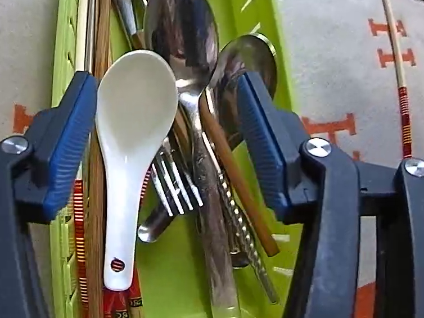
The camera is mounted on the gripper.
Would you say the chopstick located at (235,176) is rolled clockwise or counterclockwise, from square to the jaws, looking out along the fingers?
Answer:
Counterclockwise.
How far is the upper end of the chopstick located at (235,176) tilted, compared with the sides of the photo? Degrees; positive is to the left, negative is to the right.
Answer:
26
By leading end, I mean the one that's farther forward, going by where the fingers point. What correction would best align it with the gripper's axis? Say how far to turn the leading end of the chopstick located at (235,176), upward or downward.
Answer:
Turn it downward by 42°.
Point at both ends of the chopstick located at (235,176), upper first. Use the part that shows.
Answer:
(196,95) and (274,255)
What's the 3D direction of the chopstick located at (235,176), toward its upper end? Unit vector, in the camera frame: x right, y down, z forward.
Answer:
x=-0.42, y=-0.91, z=0.02
